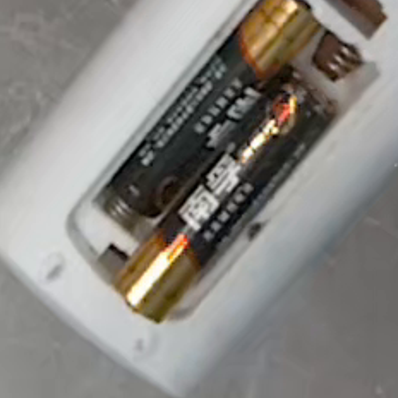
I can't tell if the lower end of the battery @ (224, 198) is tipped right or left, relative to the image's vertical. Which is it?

Left.

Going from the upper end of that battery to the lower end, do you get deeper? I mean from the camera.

Yes.

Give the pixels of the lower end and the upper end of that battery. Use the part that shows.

(132, 309) and (314, 90)

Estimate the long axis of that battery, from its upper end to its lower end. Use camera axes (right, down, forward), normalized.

(-0.63, 0.71, 0.31)

